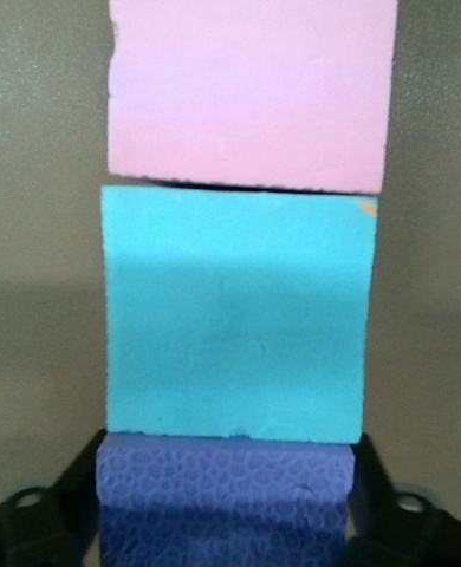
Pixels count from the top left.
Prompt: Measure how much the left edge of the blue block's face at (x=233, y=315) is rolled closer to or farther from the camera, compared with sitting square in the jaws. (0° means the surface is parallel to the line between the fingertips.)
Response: 1 deg farther

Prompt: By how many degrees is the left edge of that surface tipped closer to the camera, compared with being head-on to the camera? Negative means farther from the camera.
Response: -4

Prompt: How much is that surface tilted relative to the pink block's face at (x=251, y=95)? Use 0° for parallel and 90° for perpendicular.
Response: 1 deg

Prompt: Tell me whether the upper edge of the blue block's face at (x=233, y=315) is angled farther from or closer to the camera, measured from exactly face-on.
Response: closer

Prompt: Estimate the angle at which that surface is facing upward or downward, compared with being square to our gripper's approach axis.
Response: 5 deg down

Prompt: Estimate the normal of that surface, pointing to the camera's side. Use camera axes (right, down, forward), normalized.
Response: [-0.08, 0.16, -0.98]

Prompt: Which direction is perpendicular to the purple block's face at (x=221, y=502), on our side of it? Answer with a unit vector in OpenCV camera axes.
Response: [-0.09, 0.12, -0.99]

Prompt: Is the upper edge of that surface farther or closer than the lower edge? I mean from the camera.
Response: closer

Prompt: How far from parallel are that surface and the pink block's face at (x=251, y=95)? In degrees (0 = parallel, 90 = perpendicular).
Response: 2 deg

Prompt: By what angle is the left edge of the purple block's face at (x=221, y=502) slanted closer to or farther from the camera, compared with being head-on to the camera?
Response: 6 deg farther

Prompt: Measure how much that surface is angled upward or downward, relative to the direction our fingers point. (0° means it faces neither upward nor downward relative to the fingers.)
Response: 3 deg down

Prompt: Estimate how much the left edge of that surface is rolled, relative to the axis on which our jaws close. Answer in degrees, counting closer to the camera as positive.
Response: -1

